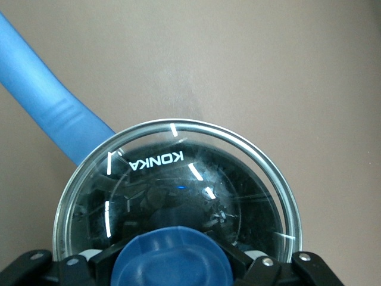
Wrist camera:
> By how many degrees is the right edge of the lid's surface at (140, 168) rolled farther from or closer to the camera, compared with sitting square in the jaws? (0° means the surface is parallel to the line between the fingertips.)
Farther by 4°.
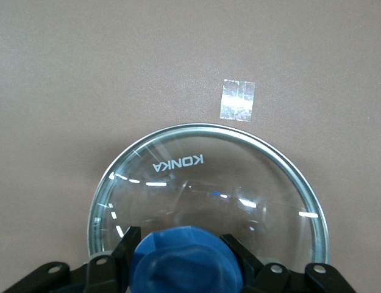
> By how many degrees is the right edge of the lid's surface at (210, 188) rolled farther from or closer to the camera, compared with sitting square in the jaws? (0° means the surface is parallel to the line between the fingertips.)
0°.
